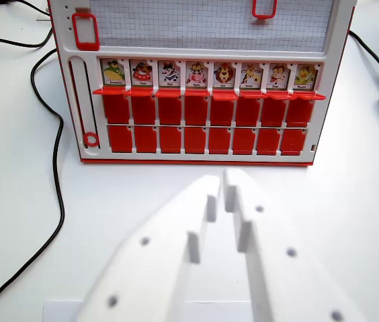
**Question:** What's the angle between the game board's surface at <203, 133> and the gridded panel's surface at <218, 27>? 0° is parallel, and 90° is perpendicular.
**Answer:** 2°

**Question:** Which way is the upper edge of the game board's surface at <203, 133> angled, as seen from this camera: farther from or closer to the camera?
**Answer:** closer

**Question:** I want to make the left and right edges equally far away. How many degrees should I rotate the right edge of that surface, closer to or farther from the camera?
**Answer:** turn it closer to the camera by 4°

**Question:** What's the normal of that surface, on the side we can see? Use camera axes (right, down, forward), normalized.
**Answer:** (0.00, 0.45, -0.89)

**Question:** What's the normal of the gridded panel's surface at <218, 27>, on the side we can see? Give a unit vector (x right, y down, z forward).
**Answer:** (0.00, 0.48, -0.88)

